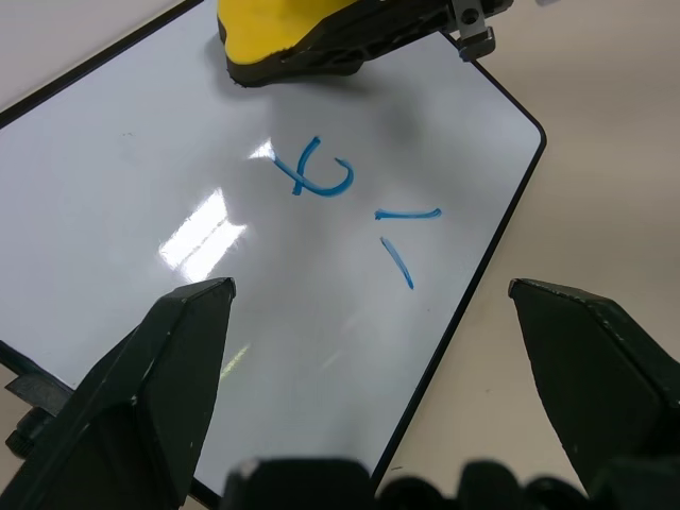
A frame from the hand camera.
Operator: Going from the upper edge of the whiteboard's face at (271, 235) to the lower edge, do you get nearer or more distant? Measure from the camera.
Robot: nearer
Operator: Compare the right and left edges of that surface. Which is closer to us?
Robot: left
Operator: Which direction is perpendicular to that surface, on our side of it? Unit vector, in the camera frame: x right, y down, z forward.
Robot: [0.39, -0.29, -0.87]
